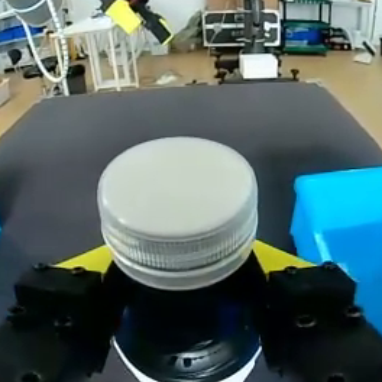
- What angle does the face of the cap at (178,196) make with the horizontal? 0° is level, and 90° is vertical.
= 10°
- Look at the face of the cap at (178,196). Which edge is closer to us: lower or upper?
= the lower edge
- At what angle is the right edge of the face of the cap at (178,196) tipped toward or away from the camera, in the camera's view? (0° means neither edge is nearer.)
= toward the camera by 3°
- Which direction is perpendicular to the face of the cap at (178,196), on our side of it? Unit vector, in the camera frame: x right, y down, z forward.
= [-0.01, -0.67, -0.74]
